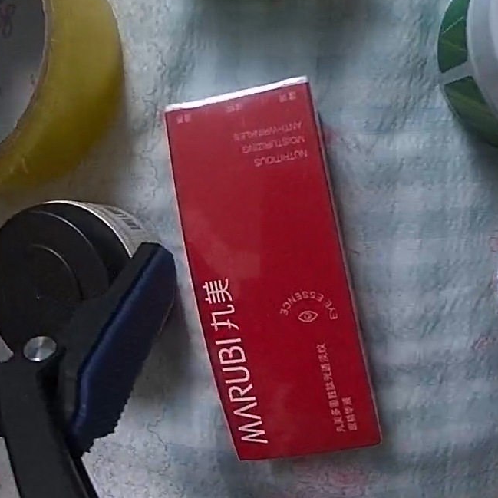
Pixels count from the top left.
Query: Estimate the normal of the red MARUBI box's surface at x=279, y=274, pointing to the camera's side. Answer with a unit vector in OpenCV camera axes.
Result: [-0.18, 0.17, -0.97]
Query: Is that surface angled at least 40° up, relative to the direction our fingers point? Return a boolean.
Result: false
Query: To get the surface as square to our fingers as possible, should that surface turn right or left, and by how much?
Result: 0°
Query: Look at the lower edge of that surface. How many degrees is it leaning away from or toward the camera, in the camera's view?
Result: away from the camera by 13°
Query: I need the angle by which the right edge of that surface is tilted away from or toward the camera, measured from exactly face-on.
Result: toward the camera by 7°
